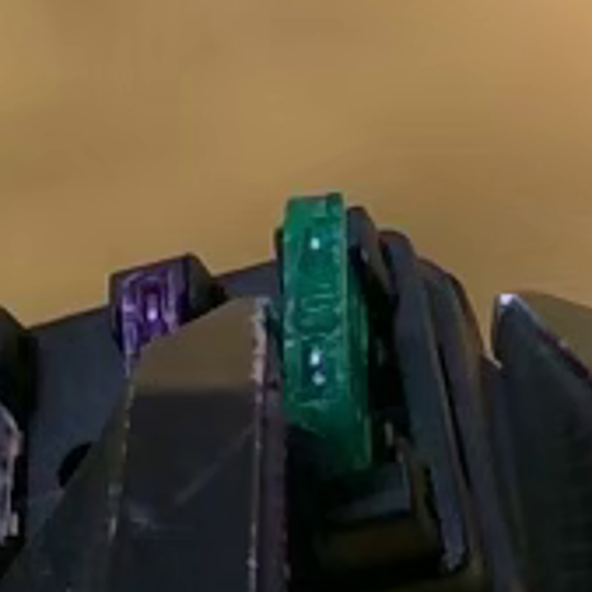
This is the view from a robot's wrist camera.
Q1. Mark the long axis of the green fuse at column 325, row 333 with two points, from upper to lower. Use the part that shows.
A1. column 313, row 196 and column 337, row 473

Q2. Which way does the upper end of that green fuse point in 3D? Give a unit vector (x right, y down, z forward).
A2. x=-0.05, y=-0.76, z=0.65

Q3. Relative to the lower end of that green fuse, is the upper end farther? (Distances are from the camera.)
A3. yes

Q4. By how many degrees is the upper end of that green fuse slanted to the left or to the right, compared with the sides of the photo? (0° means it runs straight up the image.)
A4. 5 deg to the left

